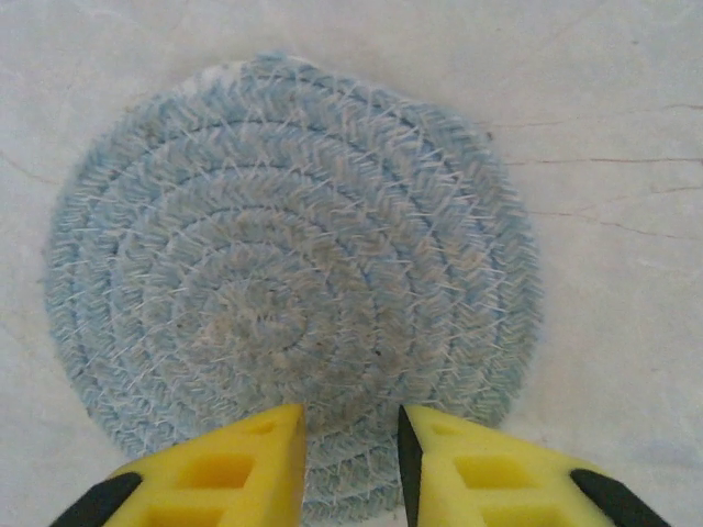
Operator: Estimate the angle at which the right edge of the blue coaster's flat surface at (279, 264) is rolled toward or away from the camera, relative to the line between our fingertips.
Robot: toward the camera by 8 degrees
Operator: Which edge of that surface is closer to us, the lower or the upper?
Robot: the upper edge
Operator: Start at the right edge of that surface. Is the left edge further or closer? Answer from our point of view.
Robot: further
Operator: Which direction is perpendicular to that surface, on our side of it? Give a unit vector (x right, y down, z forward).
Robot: x=-0.13, y=0.21, z=-0.97
